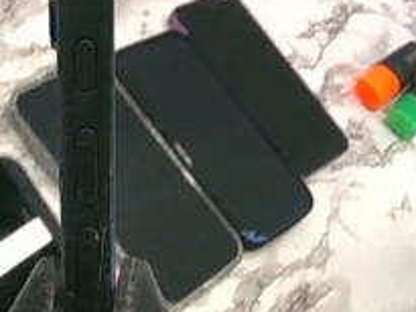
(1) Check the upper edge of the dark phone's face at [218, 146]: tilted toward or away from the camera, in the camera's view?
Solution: away
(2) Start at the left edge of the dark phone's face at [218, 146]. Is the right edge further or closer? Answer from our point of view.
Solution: further
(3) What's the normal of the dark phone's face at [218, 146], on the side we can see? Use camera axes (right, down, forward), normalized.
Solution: x=0.51, y=-0.51, z=-0.69
